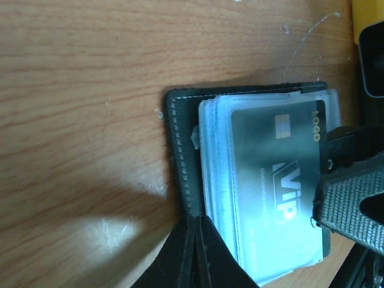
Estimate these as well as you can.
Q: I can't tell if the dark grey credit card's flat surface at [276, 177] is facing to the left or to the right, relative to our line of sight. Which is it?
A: Right
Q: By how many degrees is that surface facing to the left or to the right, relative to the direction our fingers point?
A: Right by 29°
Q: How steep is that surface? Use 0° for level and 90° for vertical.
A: 13°
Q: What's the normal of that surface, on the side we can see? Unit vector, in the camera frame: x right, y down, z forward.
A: x=0.46, y=0.04, z=-0.89
